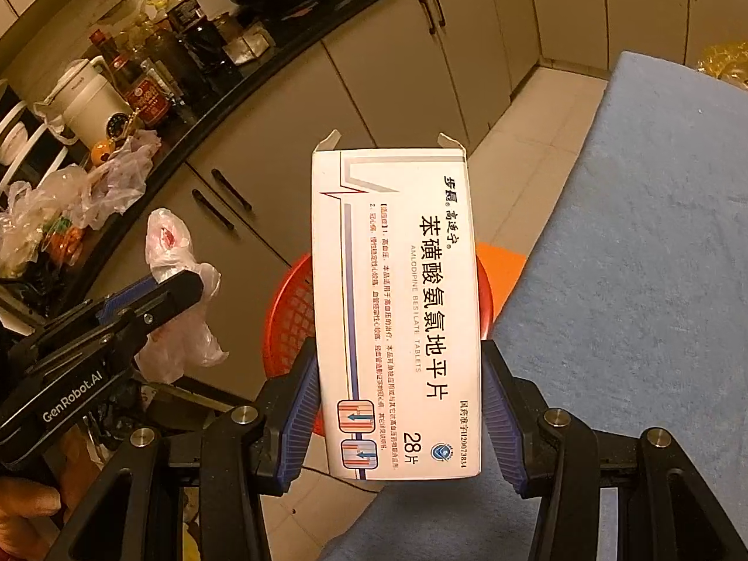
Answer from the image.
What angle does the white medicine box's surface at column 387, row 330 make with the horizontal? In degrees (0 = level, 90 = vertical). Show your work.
Normal (right, down, forward): [-0.07, -0.01, -1.00]
Up: [-0.36, -0.46, -0.81]
Result: 33°
